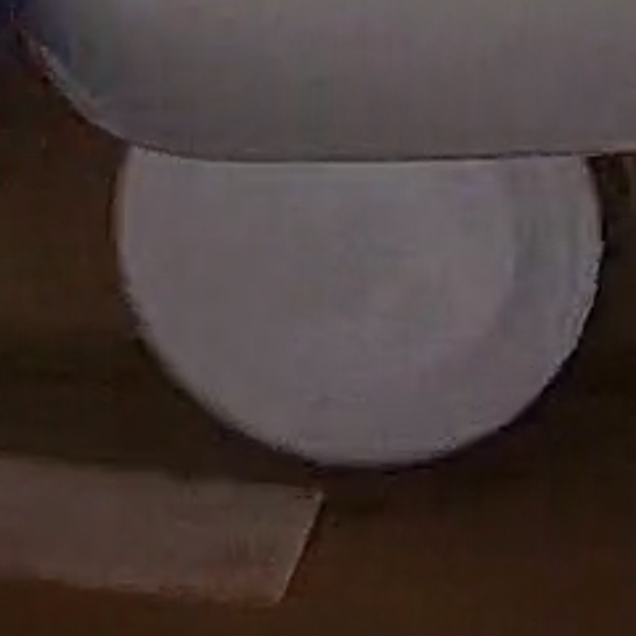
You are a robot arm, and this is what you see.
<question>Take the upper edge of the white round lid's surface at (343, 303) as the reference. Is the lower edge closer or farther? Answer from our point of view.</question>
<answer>Farther.</answer>
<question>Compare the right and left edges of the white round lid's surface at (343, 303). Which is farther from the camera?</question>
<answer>The left edge.</answer>
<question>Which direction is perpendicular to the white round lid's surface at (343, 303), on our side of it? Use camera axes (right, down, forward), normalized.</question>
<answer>[-0.23, 0.16, -0.96]</answer>
